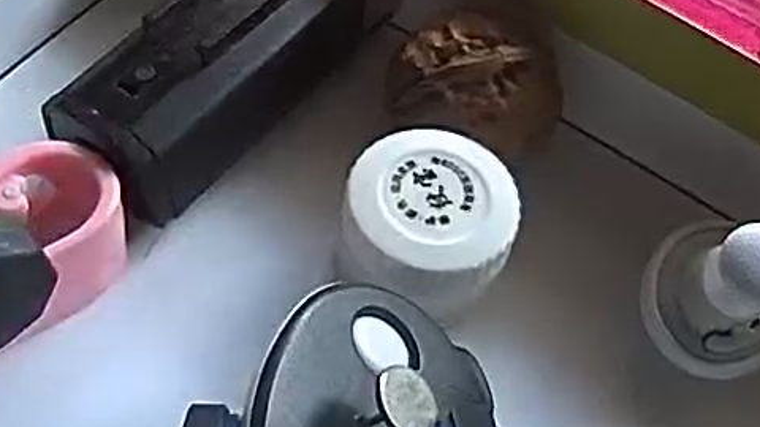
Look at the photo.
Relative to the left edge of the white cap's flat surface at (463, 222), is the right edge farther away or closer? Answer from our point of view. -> Farther away.
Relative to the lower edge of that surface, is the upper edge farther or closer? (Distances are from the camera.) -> Farther.
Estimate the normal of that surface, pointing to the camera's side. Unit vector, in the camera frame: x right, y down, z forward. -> x=0.10, y=-0.55, z=-0.83
